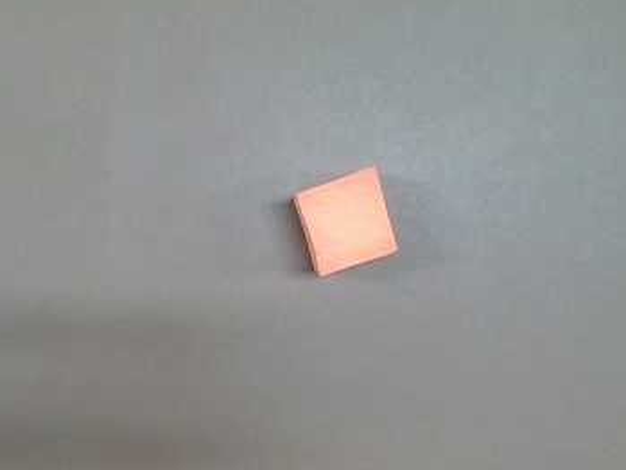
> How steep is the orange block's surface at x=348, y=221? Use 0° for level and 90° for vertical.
4 degrees
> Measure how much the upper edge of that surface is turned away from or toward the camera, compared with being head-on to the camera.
1 degree toward the camera
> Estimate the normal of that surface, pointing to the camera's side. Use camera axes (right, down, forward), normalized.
[-0.01, 0.04, -1.00]
